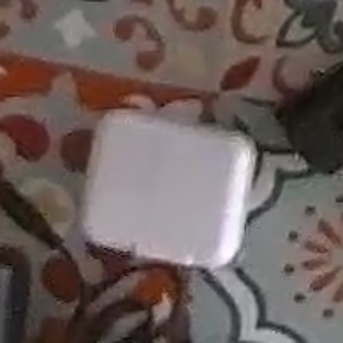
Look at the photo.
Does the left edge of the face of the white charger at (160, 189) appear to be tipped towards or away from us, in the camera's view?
away from us
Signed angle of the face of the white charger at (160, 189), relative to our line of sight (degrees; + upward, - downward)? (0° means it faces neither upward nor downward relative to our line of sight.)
-4
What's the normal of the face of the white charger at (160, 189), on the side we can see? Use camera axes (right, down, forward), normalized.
x=-0.15, y=0.06, z=-0.99
